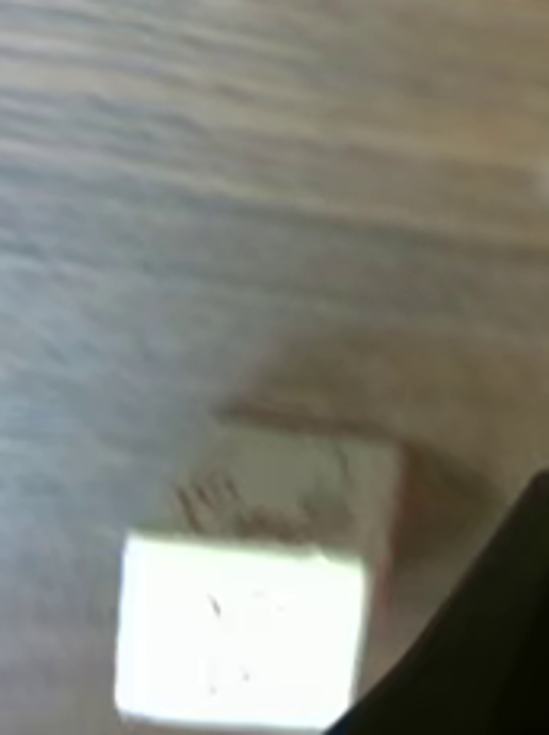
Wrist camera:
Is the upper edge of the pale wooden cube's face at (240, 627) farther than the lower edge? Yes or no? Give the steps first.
Normal (right, down, forward): [-0.25, 0.48, -0.84]
Result: no

